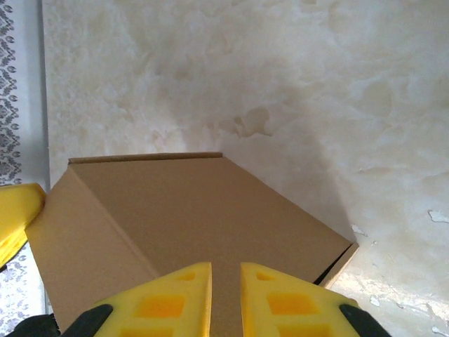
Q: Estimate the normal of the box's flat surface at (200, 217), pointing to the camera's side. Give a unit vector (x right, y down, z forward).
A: (0.35, -0.87, -0.35)
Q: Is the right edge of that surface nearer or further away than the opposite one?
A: Further away
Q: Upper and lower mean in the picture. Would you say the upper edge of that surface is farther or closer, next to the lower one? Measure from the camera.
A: Farther
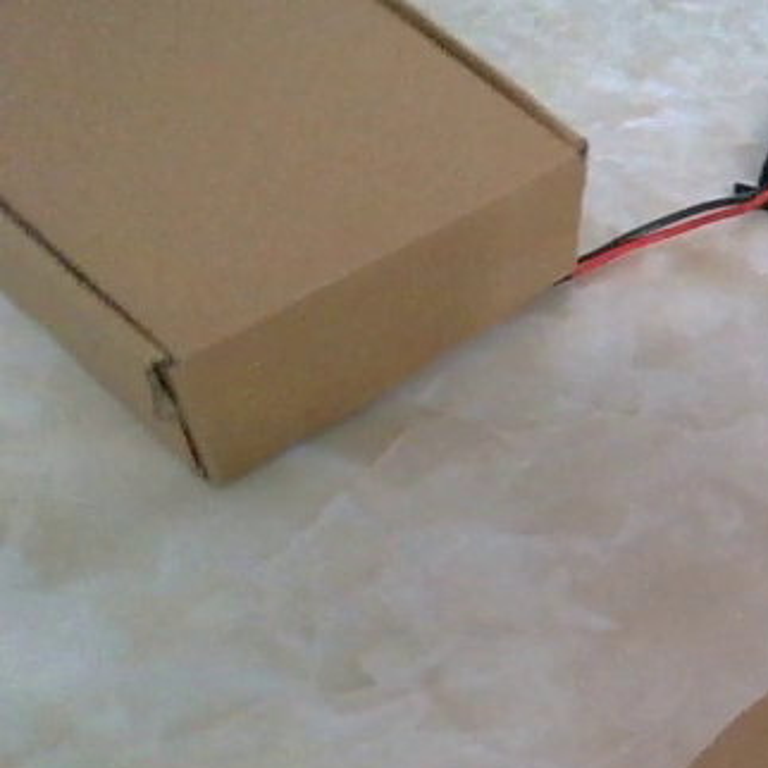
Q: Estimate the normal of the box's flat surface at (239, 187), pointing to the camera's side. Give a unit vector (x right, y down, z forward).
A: (-0.04, -0.65, -0.76)
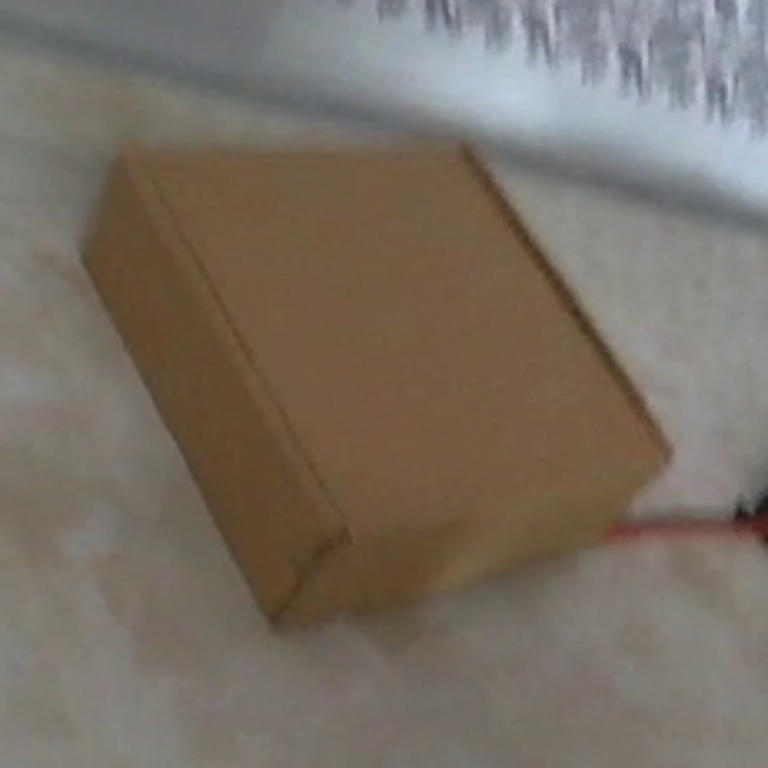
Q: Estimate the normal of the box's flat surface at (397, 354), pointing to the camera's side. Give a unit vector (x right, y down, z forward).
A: (0.46, -0.61, -0.65)
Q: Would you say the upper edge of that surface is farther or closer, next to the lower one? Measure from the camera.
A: Farther
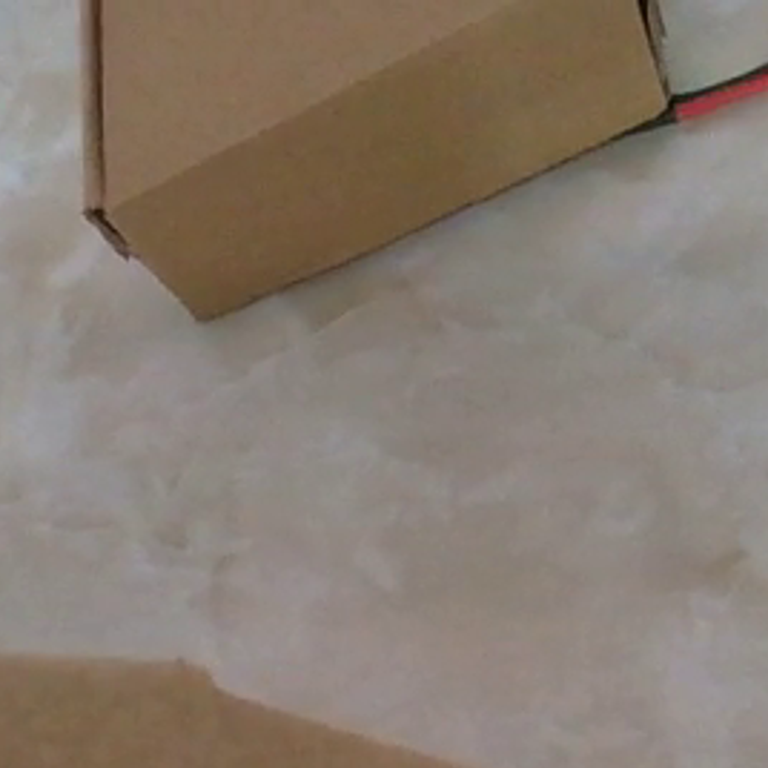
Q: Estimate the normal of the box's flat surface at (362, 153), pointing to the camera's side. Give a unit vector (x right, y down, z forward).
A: (0.10, 0.76, -0.64)
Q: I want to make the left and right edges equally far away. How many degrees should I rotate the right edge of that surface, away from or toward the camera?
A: Turn it 7 degrees toward the camera
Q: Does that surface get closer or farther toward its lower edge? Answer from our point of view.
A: Farther
